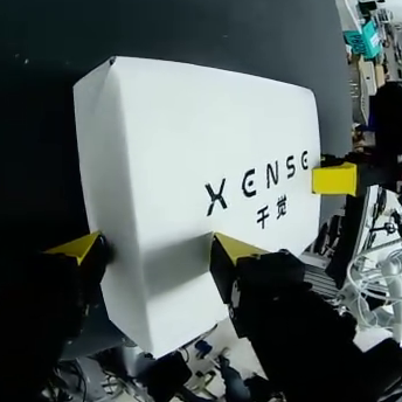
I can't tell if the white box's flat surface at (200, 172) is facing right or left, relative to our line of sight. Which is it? right
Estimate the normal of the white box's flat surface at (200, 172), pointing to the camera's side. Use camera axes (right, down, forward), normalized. [0.68, 0.17, -0.72]
